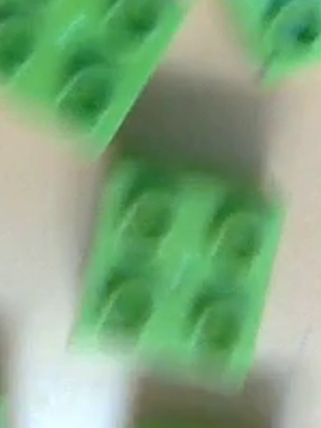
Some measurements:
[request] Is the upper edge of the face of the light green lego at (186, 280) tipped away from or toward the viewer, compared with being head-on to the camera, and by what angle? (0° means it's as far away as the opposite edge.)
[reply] 20 deg toward.
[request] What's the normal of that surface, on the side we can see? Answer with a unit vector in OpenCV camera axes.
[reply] x=0.01, y=0.28, z=-0.96
